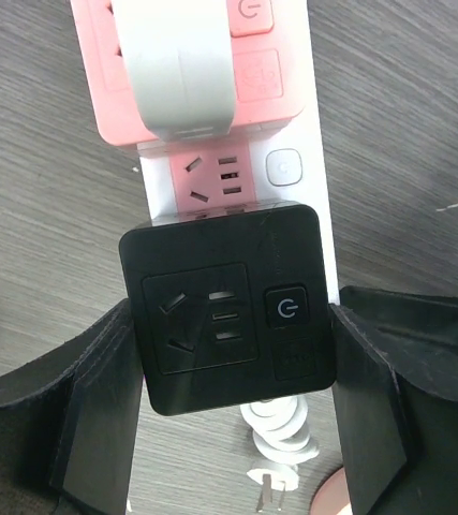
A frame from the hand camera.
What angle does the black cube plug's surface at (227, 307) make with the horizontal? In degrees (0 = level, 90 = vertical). 11 degrees
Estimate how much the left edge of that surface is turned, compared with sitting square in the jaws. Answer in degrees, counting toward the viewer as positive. 3
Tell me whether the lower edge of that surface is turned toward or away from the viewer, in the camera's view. away from the viewer
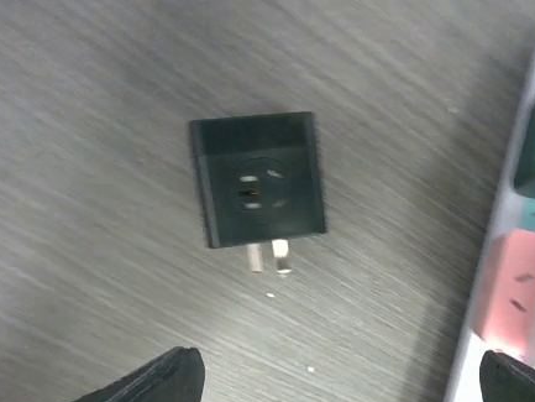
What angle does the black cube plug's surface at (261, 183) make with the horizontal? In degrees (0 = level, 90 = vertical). 2 degrees
